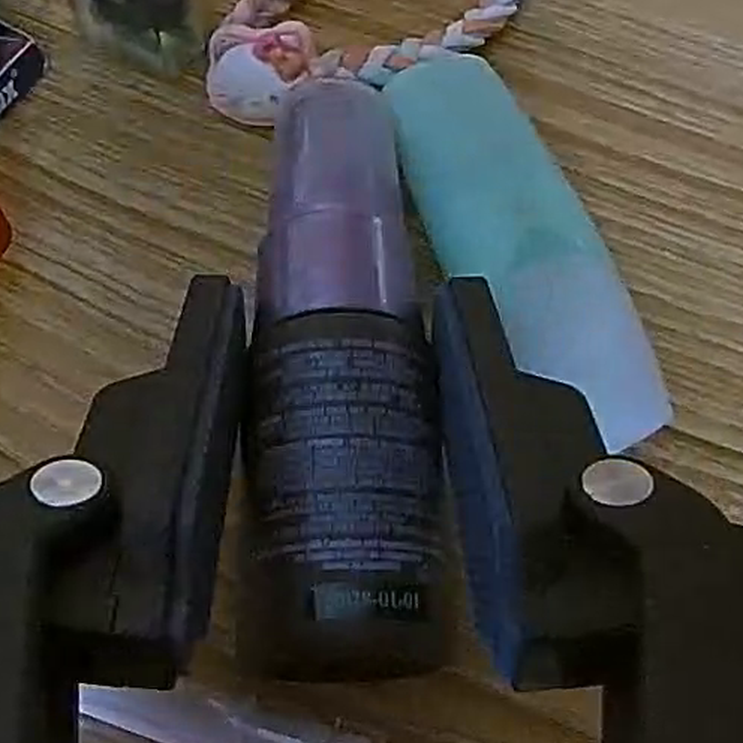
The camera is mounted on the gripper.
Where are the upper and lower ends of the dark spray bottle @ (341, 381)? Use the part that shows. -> (336, 78) and (345, 681)
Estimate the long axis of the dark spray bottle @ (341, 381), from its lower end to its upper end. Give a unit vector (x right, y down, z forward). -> (-0.03, -0.86, 0.50)
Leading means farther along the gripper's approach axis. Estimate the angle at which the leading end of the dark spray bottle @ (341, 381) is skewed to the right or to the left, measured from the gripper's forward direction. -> 0°
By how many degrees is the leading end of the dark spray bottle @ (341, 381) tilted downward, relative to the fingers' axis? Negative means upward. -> -27
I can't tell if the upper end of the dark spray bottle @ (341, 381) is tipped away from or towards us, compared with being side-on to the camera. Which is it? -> away
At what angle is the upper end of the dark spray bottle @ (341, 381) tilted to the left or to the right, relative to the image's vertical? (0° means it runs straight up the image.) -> 1° left
